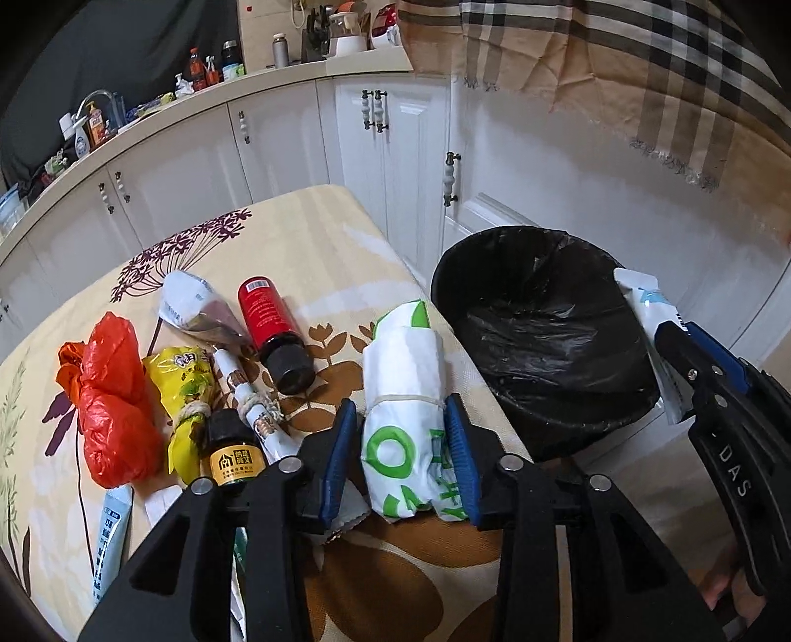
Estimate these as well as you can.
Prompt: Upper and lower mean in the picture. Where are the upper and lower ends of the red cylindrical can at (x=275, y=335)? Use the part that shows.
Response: (x=251, y=277) and (x=301, y=391)

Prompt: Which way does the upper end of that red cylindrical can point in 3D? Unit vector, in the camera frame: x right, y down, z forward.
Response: (-0.54, -0.68, 0.50)

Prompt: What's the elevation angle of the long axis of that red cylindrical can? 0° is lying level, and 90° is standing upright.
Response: 5°.

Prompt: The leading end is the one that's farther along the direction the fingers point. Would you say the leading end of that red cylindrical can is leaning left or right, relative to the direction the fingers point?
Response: Left.

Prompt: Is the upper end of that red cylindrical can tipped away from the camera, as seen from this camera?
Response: Yes.

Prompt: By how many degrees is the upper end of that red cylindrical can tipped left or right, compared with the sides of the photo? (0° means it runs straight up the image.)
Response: Left by 24°.

